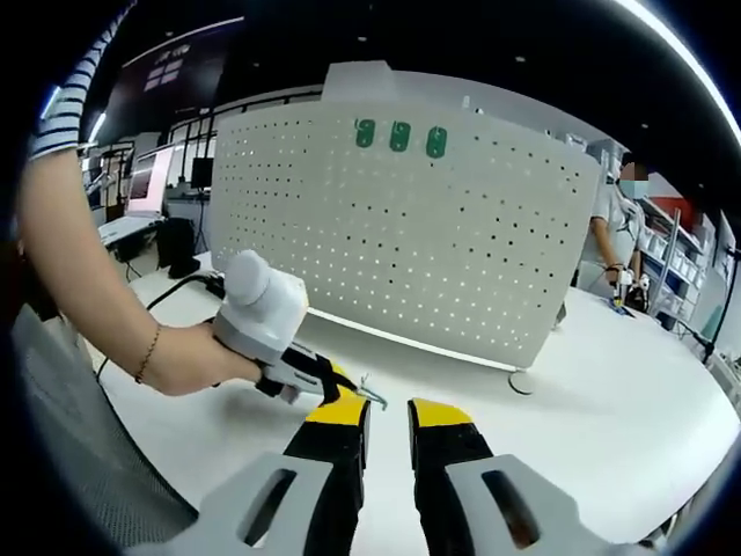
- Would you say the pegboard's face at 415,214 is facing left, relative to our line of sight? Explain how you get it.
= Normal (right, down, forward): x=-0.34, y=0.31, z=-0.89
Result: yes
